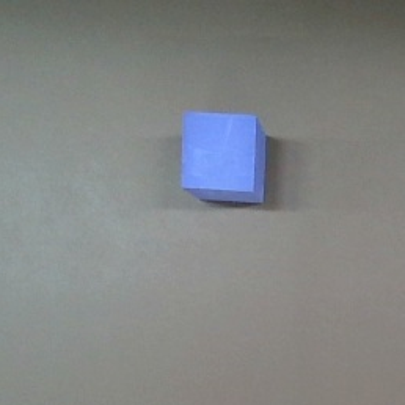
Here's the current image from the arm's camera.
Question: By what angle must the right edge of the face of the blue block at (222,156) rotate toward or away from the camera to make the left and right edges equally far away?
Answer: Turn it 11° away from the camera.

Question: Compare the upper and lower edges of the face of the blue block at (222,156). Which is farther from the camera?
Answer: Upper.

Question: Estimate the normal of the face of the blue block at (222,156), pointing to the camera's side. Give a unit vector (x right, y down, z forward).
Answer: (-0.21, -0.15, -0.97)

